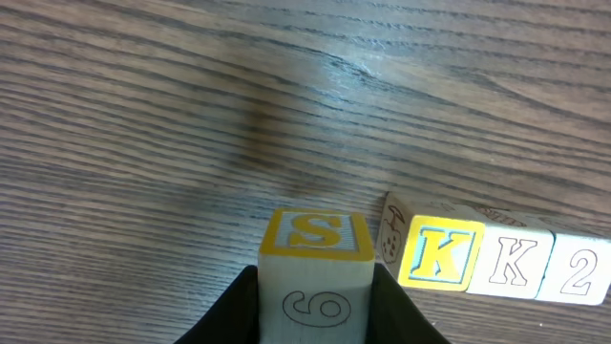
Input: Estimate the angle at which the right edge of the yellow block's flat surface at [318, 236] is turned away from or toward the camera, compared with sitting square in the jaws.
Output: away by 3 degrees
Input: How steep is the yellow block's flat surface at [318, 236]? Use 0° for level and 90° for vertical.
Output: 83 degrees
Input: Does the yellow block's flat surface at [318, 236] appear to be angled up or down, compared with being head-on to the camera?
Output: up
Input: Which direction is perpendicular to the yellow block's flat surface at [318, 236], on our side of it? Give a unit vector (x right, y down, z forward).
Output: (0.07, -0.95, -0.32)
